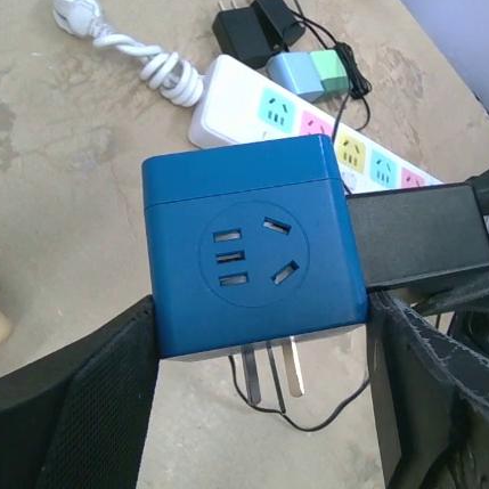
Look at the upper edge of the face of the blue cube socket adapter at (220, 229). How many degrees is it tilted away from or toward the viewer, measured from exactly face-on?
19 degrees away

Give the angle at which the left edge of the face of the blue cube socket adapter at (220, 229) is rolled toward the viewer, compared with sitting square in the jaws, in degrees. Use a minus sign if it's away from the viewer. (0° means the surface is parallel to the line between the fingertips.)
2

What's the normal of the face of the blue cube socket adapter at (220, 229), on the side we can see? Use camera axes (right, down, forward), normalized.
x=-0.06, y=-0.30, z=-0.95

